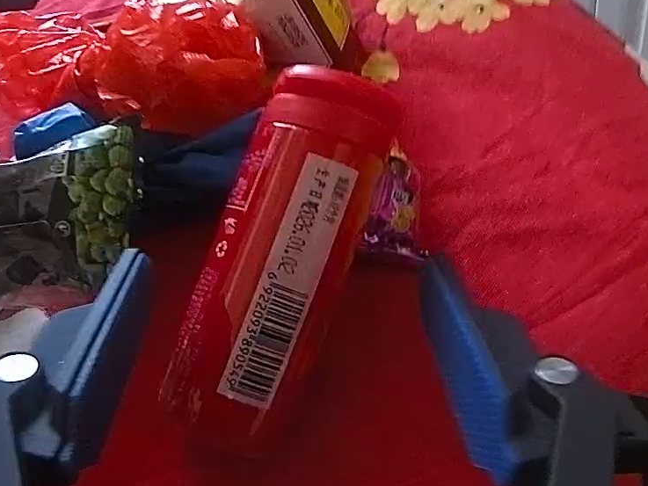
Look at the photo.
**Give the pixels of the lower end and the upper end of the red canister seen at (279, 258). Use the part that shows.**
(216, 444) and (339, 70)

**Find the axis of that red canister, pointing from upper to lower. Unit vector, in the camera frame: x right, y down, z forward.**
x=-0.30, y=0.95, z=-0.08

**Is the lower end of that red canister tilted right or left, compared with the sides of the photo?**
left

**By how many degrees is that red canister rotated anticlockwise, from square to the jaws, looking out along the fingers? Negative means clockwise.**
-20

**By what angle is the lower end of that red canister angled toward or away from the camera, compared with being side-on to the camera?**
2 degrees toward the camera

